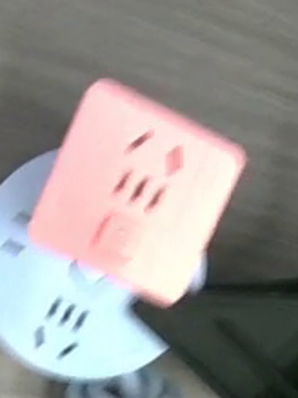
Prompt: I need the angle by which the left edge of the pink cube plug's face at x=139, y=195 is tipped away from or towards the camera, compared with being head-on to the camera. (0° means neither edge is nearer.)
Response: 8 deg towards the camera

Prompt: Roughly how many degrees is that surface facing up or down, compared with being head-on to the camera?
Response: 4 deg up

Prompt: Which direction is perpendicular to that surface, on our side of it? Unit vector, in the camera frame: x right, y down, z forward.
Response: (0.15, -0.07, -0.99)

